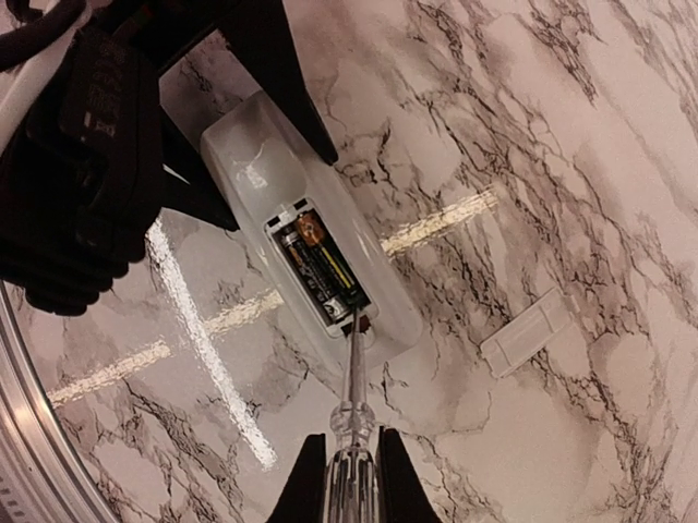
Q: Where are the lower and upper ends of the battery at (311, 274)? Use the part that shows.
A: (341, 320) and (282, 229)
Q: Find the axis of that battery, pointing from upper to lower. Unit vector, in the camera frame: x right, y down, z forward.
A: [0.54, 0.84, 0.05]
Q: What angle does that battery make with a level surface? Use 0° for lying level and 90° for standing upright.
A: 1°
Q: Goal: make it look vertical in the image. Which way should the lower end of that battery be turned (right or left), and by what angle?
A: turn it 33° left
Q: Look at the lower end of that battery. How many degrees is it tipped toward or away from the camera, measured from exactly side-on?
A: 2° away
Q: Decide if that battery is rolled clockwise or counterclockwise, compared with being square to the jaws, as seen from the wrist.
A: counterclockwise
